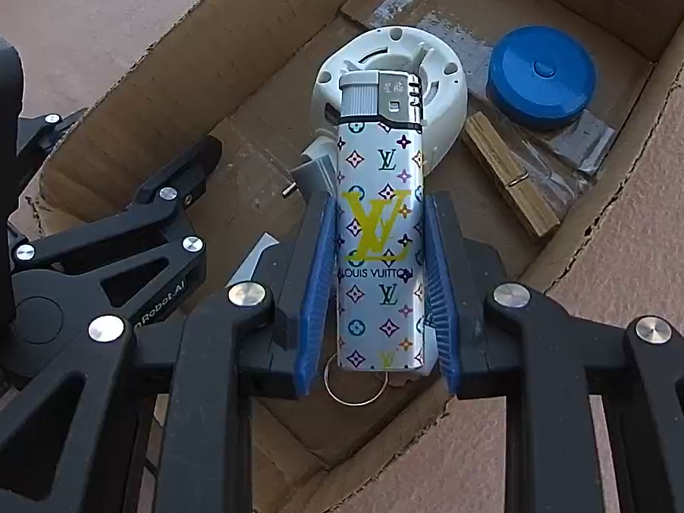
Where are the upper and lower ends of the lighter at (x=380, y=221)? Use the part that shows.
(x=381, y=71) and (x=379, y=371)
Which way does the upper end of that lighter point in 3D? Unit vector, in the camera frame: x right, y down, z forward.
x=0.01, y=-1.00, z=-0.10
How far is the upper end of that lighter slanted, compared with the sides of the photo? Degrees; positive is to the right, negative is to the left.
0
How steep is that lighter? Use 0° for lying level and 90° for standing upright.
15°
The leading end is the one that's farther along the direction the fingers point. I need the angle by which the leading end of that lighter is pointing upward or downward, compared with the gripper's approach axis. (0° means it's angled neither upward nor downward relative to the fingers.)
up by 60°
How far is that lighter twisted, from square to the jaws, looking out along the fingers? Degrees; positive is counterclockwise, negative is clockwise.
0
